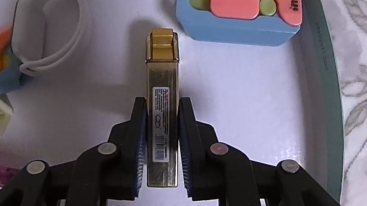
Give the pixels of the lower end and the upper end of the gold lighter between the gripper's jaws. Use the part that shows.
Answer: (161, 187) and (163, 28)
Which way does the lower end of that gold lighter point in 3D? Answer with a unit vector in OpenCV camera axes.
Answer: x=0.00, y=1.00, z=0.03
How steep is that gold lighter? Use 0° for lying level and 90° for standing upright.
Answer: 4°
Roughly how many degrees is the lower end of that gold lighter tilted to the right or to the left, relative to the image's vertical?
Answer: 0°
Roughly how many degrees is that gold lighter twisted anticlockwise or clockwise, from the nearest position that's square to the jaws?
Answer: 0°
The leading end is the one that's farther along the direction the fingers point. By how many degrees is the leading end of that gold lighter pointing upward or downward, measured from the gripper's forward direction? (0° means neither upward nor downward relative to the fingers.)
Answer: Up by 62°
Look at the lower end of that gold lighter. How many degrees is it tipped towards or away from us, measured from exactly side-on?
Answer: Away by 3°
